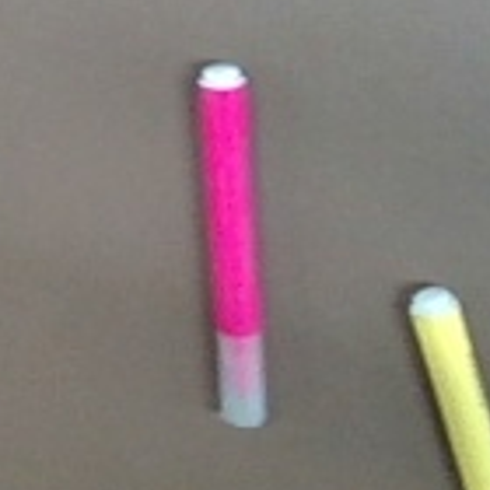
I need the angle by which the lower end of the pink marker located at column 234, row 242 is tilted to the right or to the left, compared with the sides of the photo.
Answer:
3° right
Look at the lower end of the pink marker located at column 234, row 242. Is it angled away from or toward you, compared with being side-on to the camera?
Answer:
away
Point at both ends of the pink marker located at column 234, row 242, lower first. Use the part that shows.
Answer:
column 245, row 425 and column 223, row 63
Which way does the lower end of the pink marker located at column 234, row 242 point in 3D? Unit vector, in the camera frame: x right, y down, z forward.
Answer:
(0.04, 0.92, 0.38)
